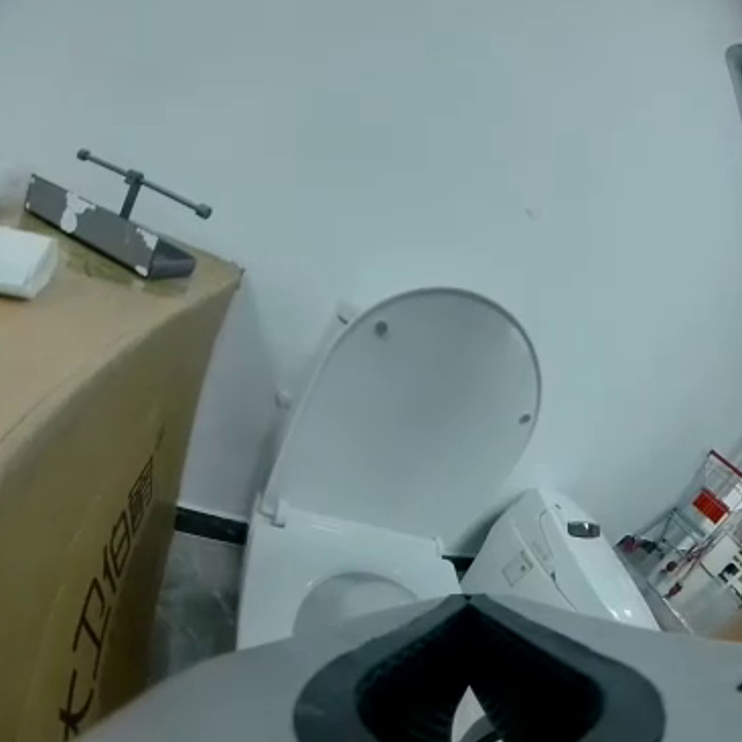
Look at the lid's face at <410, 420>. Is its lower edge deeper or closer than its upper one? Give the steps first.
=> Normal (right, down, forward): [0.16, 0.27, -0.95]
Result: Deeper
